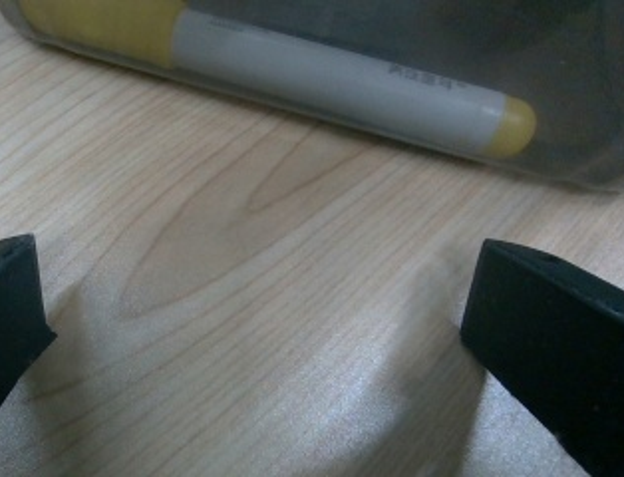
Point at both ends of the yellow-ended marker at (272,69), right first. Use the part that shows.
(535,131) and (20,11)

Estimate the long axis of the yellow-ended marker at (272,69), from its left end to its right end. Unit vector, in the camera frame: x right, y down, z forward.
x=0.96, y=0.27, z=0.09

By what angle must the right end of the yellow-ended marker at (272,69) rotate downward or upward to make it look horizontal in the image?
turn it 13° up

